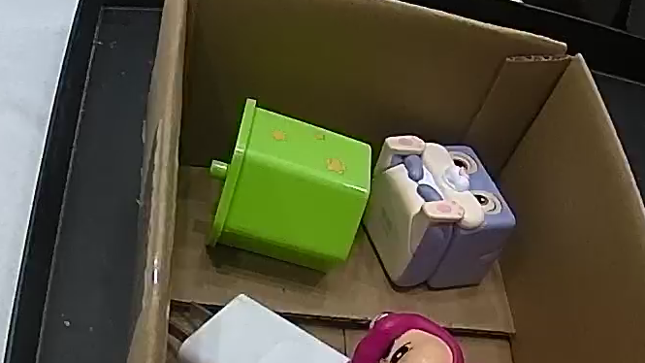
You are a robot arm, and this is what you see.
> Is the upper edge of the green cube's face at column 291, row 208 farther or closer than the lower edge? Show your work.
Normal (right, down, forward): [0.10, 0.28, -0.96]
Result: closer
